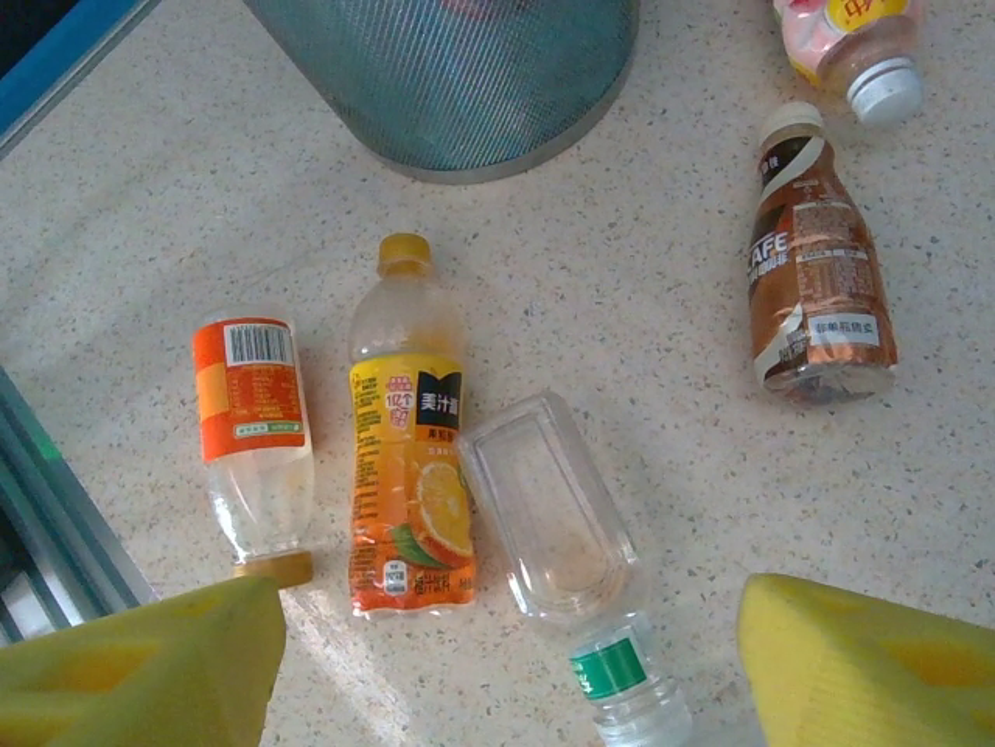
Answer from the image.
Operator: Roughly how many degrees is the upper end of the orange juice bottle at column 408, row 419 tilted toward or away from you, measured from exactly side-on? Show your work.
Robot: Ends: upper column 401, row 234; lower column 415, row 611
Axis, lower to upper (right, down, forward): (-0.09, -0.93, 0.36)
Result: 19 deg away from me.
